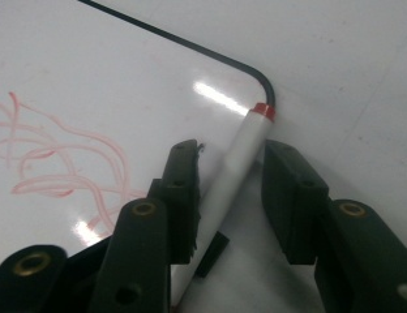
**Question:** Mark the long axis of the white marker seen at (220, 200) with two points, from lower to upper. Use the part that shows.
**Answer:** (170, 304) and (265, 103)

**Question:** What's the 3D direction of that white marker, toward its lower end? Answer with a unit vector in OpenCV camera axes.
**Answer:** x=-0.44, y=0.88, z=-0.20

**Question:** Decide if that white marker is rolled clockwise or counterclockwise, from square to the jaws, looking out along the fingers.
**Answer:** Clockwise

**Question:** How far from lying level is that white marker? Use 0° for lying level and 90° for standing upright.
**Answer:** 1 degree

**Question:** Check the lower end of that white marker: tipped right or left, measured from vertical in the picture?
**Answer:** Left

